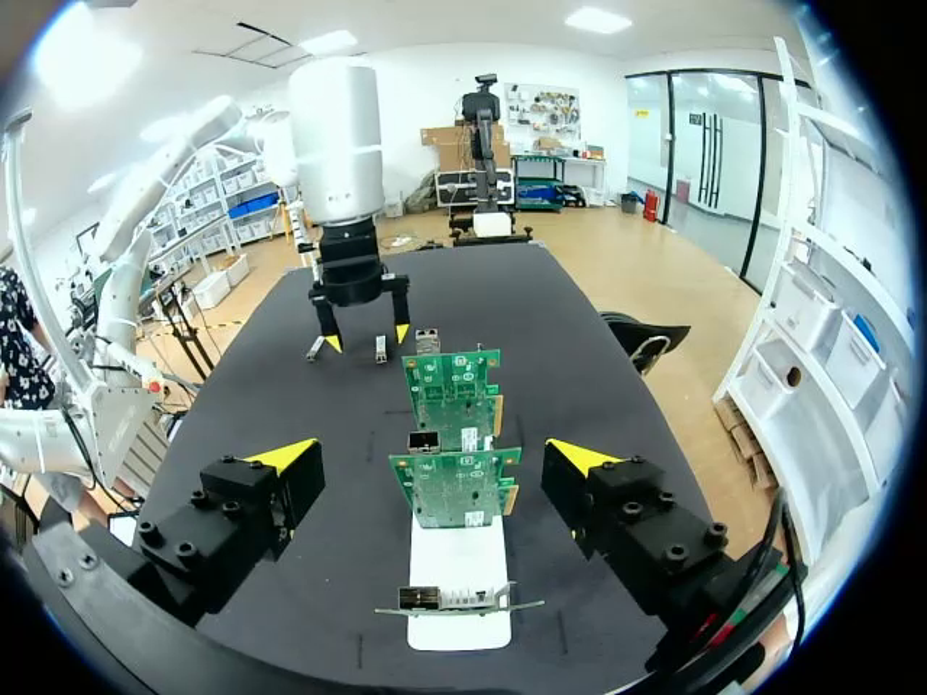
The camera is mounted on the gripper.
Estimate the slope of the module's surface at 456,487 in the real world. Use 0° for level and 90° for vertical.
89°
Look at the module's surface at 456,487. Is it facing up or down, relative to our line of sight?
Down
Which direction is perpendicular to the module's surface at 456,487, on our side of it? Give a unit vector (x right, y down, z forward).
x=0.06, y=0.62, z=-0.78
